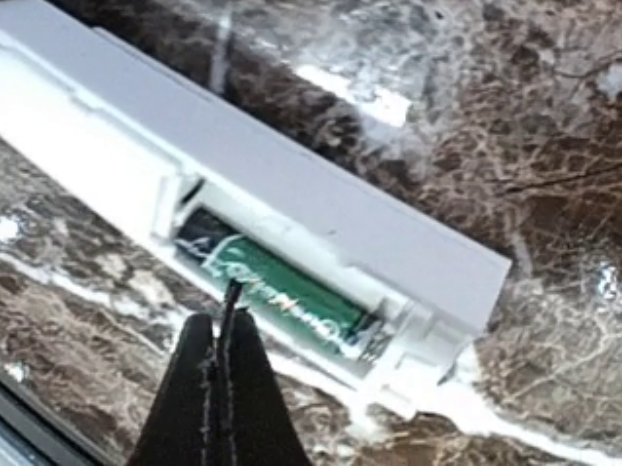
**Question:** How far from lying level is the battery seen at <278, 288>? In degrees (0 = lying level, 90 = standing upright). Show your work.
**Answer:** Ends: left <183, 224>; right <375, 348>
Axis, right to left (right, down, forward): x=-0.83, y=-0.53, z=0.16
Up: x=-0.45, y=0.47, z=-0.76
Result: 0 degrees.

